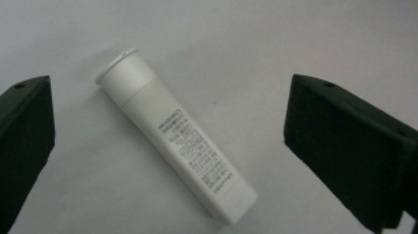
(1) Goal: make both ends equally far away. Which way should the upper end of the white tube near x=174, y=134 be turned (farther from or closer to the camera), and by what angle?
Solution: Turn it 6 deg farther from the camera.
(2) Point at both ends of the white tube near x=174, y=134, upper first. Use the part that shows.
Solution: x=114, y=62 and x=243, y=215
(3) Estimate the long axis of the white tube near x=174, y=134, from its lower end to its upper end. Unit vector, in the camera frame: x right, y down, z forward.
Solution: (-0.65, -0.75, -0.13)
